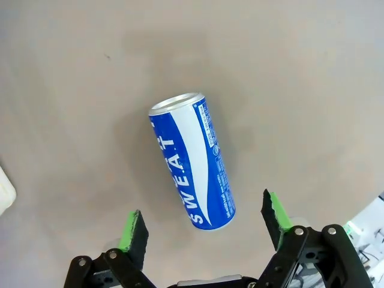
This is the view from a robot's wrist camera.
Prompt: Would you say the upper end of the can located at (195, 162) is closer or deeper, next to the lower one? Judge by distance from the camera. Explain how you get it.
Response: Ends: upper (175, 96); lower (215, 229)
Axis, lower to upper (right, down, forward): (-0.27, -0.90, -0.35)
Result: closer

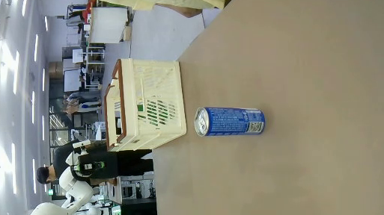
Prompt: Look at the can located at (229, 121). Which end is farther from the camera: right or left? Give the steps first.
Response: Ends: right (264, 122); left (194, 121)
Axis, left to right (right, down, forward): (0.94, 0.01, 0.33)
Result: right

